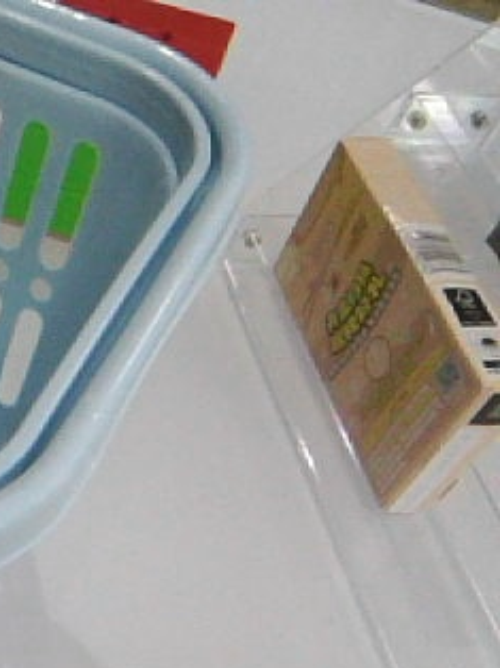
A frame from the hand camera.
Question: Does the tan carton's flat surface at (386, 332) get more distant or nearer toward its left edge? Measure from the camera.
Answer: More distant

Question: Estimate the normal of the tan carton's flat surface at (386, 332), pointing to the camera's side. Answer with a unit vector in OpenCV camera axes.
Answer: [-0.89, -0.02, -0.46]

